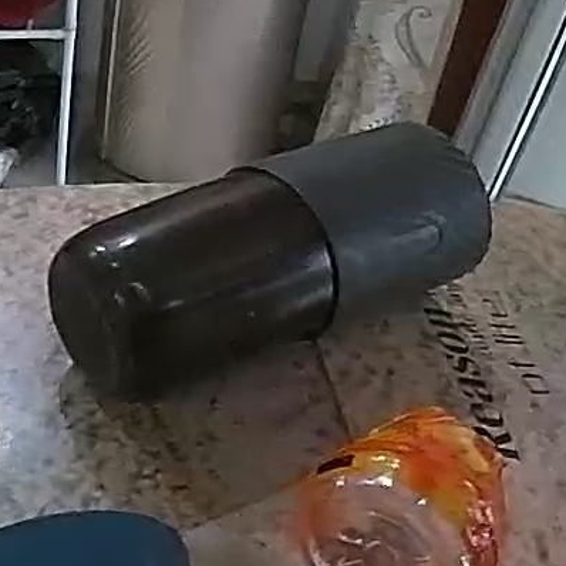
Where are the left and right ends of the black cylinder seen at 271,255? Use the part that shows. 65,345 and 481,182
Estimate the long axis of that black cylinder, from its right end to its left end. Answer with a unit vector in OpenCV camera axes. (-0.78, 0.35, -0.52)
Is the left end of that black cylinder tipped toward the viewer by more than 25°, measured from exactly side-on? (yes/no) Yes.
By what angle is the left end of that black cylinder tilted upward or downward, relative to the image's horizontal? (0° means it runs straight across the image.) Downward by 21°.
